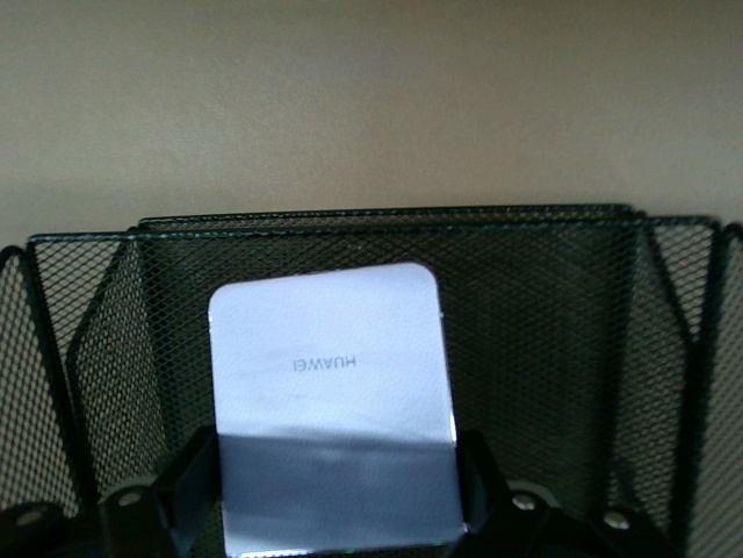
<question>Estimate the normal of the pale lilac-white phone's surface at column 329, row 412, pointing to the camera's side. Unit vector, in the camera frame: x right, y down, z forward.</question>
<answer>x=-0.09, y=-0.14, z=-0.99</answer>
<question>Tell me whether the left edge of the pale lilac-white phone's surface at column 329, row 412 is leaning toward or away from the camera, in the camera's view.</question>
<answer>away</answer>
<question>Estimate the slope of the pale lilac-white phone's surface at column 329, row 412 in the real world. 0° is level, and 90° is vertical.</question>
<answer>19 deg</answer>
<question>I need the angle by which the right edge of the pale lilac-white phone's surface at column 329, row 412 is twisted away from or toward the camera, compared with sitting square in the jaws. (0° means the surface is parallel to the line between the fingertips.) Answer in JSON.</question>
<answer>{"direction": "toward", "degrees": 5}</answer>
